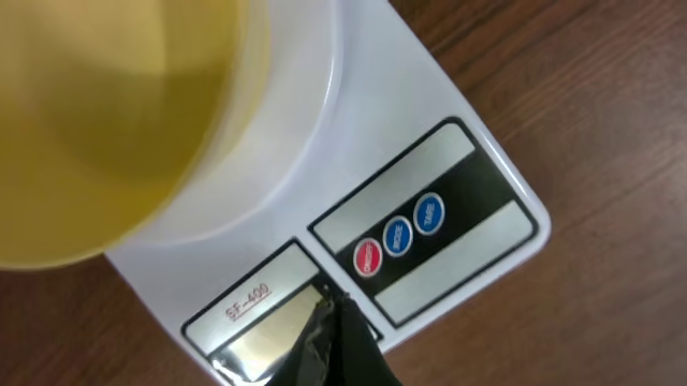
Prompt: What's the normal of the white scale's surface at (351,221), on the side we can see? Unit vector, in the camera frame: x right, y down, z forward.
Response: [-0.09, 0.20, -0.98]

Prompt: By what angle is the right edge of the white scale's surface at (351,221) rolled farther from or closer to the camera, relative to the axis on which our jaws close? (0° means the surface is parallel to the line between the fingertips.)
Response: 5° closer to the camera

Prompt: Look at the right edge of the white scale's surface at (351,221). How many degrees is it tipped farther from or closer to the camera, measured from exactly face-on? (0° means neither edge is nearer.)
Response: 4° closer to the camera

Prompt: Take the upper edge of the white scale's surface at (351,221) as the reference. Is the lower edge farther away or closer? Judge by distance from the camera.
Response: Farther away

